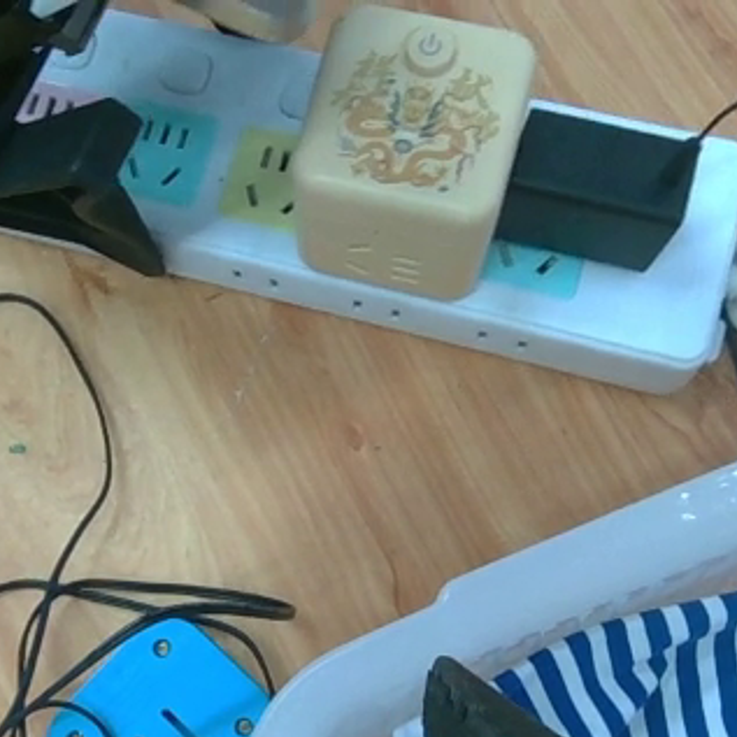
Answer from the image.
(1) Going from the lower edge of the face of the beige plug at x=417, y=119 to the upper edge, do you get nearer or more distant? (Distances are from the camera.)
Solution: More distant
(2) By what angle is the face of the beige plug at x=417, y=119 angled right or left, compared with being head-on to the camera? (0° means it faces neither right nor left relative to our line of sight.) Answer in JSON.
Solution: {"direction": "right", "degrees": 4}
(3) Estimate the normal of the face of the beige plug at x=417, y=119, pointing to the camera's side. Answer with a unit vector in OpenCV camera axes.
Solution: (0.02, -0.30, -0.95)
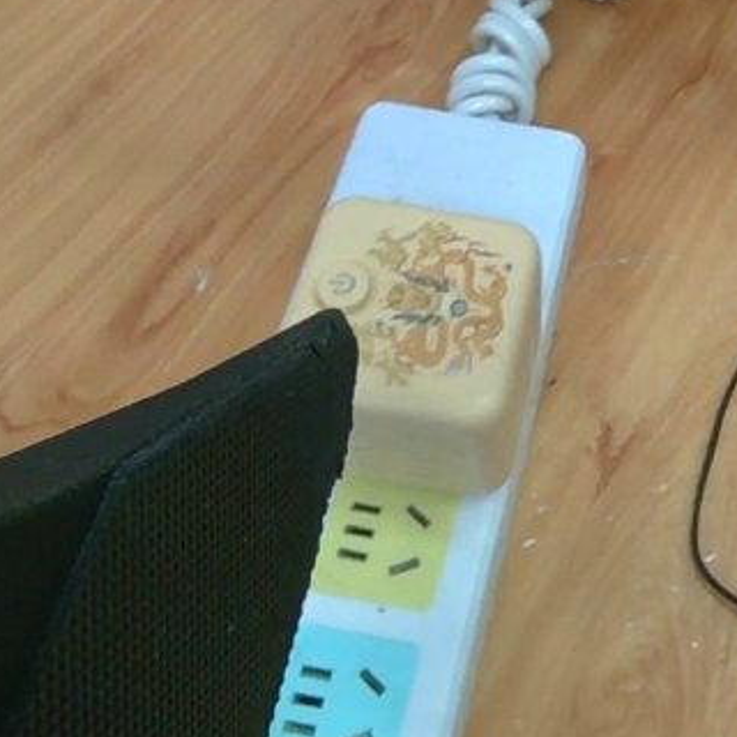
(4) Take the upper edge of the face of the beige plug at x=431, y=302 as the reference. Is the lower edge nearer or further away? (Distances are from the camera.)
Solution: Nearer
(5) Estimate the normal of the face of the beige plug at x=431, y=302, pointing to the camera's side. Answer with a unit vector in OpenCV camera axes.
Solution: (-0.14, -0.39, -0.91)
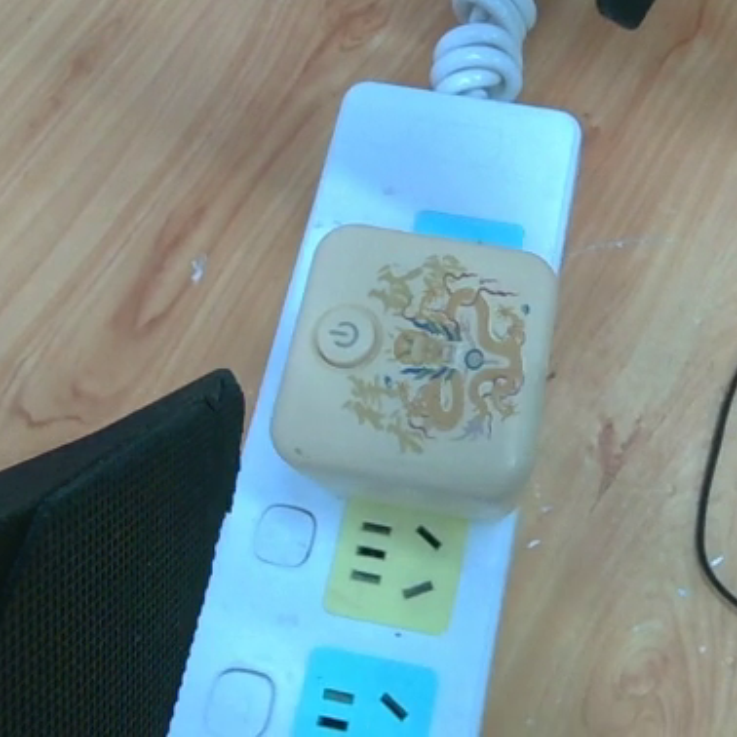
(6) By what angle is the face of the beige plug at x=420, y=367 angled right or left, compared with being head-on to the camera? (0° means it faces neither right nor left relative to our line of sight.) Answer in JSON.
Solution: {"direction": "left", "degrees": 4}
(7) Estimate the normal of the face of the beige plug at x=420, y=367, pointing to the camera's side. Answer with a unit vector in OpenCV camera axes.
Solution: (-0.13, -0.23, -0.96)
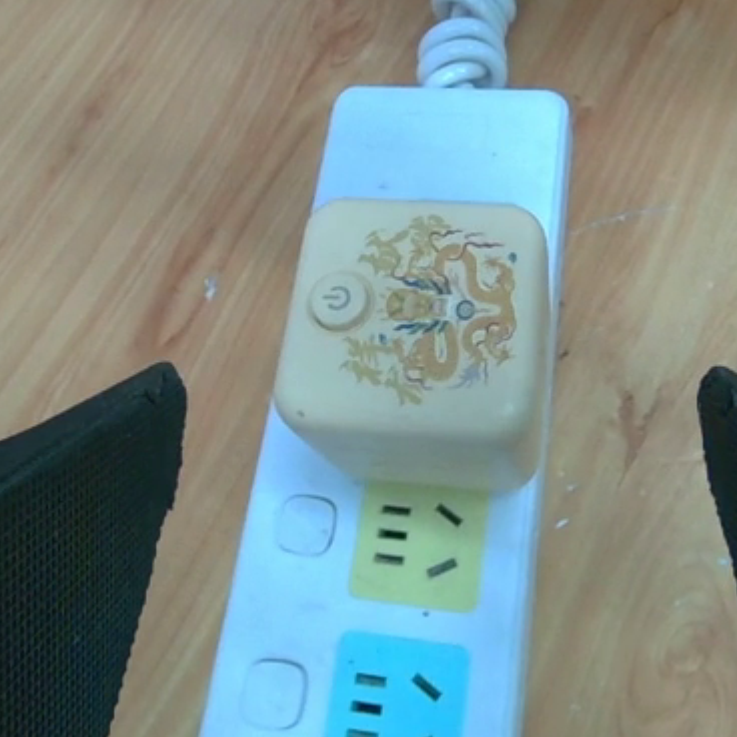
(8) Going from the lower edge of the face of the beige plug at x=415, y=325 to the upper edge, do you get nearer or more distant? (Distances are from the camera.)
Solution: More distant
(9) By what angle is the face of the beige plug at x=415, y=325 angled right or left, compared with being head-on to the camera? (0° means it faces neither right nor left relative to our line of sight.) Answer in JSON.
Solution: {"direction": "left", "degrees": 9}
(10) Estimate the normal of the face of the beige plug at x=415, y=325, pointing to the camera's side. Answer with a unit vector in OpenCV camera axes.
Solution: (-0.20, -0.29, -0.94)
